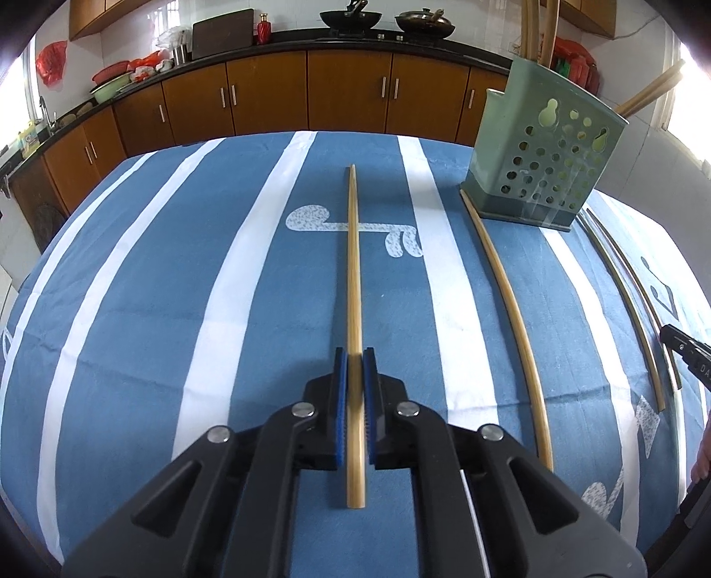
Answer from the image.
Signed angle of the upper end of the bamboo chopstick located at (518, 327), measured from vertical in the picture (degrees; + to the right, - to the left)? -17
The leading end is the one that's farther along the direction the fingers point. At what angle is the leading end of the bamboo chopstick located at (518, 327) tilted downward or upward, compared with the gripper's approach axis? up by 37 degrees
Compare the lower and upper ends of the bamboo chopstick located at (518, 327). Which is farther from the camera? upper
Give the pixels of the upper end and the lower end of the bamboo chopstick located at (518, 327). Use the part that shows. (461, 189) and (547, 472)
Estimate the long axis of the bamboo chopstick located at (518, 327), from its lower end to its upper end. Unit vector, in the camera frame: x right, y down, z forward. (0.01, -0.79, 0.61)
